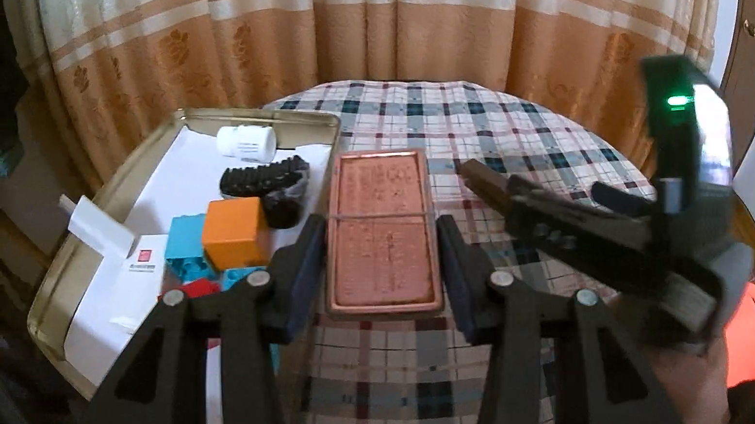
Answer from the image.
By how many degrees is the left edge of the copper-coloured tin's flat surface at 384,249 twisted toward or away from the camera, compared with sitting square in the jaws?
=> 5 degrees away
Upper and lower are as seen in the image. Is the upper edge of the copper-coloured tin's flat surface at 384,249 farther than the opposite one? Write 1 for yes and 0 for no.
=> 1
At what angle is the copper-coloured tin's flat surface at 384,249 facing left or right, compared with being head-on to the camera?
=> 4 degrees left
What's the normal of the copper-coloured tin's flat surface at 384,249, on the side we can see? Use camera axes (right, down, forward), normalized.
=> [-0.08, -0.42, -0.91]
